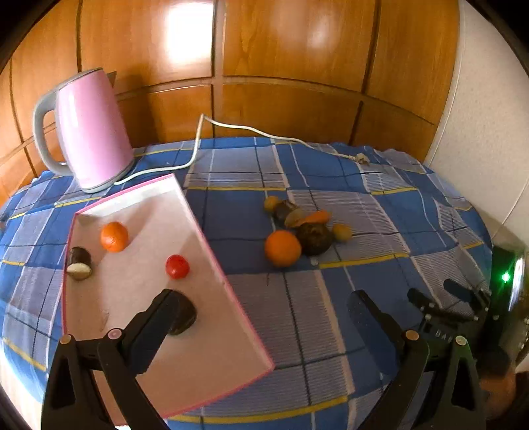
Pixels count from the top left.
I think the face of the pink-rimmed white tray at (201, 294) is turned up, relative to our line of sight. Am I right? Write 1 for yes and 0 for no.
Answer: 1
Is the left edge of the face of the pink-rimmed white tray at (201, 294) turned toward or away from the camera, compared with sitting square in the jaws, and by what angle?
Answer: 3 degrees toward the camera
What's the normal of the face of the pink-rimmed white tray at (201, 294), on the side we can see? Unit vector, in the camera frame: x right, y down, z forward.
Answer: [0.07, -0.73, -0.68]
